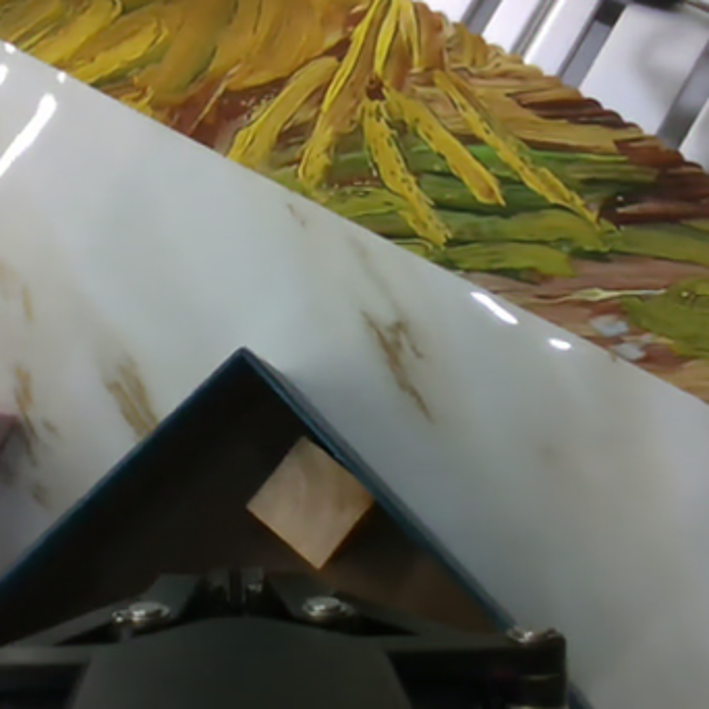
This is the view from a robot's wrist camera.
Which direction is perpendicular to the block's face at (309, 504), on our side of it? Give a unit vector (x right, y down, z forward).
x=-0.09, y=-0.12, z=-0.99

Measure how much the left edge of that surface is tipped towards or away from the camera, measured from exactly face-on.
8 degrees away

